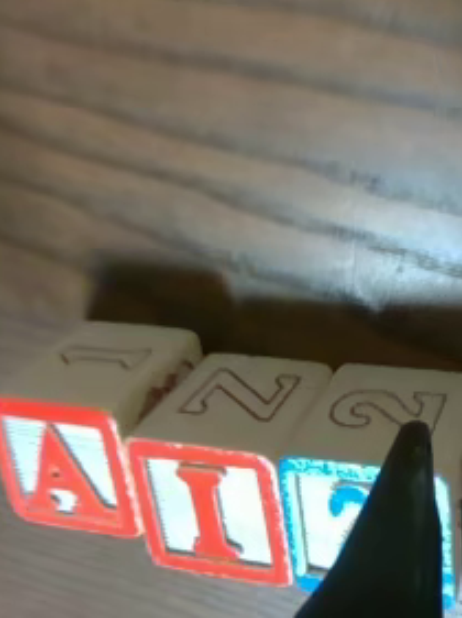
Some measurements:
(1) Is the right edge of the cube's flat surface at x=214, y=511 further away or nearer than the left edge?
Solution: nearer
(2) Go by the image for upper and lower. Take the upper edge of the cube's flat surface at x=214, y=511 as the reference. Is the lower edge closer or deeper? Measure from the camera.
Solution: deeper
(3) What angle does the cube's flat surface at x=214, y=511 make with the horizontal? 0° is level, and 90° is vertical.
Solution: 1°
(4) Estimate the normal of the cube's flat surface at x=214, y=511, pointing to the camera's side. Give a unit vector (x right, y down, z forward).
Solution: (-0.46, 0.43, -0.78)
